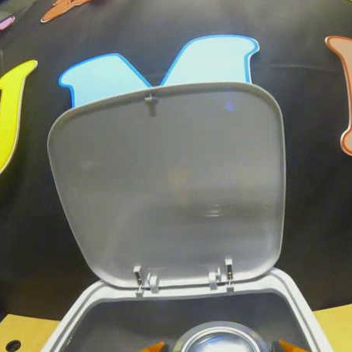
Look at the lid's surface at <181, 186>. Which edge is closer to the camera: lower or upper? the upper edge
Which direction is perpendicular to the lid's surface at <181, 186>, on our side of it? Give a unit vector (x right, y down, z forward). x=-0.15, y=0.23, z=-0.96
